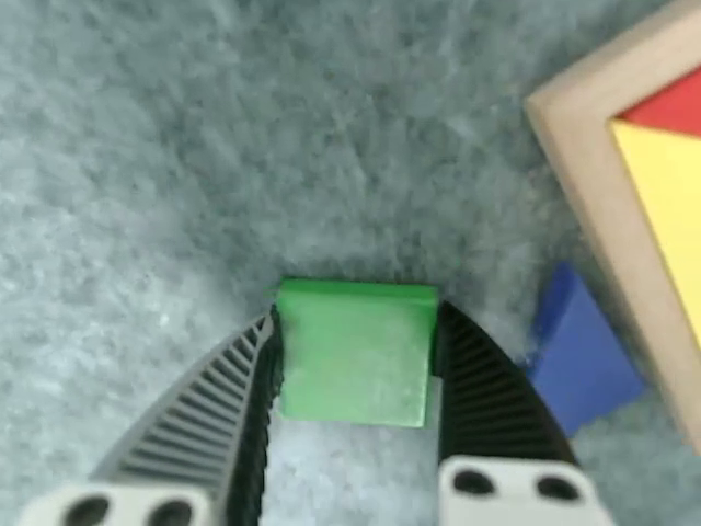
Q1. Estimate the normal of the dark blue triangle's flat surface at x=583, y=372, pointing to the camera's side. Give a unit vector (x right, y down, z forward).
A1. x=0.13, y=0.48, z=-0.87

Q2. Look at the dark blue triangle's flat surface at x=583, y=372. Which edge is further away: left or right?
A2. right

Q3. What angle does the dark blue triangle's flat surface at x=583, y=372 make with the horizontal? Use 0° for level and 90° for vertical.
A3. 3 degrees

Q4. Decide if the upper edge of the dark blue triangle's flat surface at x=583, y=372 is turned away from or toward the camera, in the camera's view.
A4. toward

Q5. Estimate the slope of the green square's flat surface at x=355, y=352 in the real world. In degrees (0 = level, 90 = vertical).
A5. 8 degrees

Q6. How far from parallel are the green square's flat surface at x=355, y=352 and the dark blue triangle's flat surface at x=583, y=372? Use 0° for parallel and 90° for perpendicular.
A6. 11 degrees

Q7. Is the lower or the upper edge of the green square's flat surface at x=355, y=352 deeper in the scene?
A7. lower

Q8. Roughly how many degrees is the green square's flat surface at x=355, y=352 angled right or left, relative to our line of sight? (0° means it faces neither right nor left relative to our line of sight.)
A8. 2 degrees left

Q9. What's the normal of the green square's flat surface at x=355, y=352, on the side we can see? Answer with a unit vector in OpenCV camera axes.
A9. x=-0.03, y=0.41, z=-0.91

